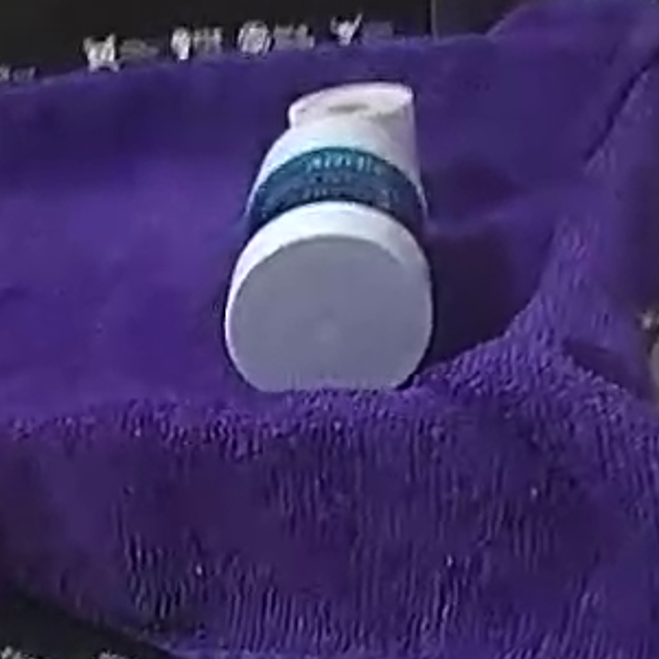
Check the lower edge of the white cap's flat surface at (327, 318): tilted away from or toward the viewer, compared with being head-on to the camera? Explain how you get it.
Normal (right, down, forward): x=-0.07, y=0.38, z=-0.92
Result: Away
